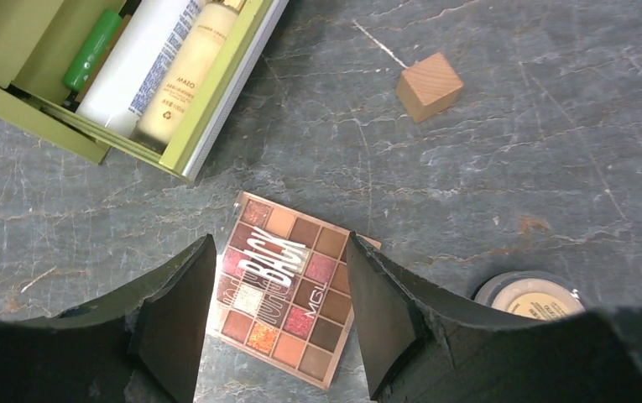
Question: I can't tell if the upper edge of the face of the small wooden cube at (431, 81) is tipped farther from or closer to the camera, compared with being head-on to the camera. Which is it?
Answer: farther from the camera

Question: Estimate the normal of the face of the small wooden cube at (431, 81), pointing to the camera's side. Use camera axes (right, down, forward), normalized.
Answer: (-0.07, -0.20, -0.98)

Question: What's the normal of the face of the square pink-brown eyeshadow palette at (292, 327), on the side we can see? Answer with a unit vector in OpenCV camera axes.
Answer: (-0.06, -0.20, -0.98)

